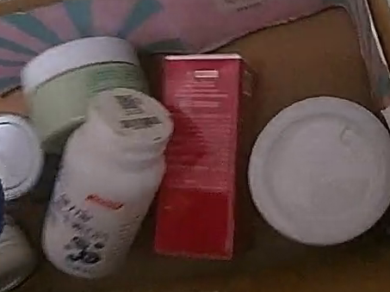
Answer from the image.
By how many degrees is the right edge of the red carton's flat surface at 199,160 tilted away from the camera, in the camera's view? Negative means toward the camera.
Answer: -17
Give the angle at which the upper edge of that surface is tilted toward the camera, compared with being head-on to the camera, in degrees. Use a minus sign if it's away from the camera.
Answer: -2
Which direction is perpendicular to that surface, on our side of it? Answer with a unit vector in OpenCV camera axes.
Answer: x=-0.31, y=-0.07, z=-0.95
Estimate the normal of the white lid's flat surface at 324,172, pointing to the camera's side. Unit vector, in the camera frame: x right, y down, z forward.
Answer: x=-0.37, y=-0.08, z=-0.93
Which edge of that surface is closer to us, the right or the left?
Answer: the right edge
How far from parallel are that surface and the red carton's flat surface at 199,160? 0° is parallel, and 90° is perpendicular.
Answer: 4°
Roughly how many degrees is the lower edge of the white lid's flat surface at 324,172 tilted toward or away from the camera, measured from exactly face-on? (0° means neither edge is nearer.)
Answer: 1° toward the camera
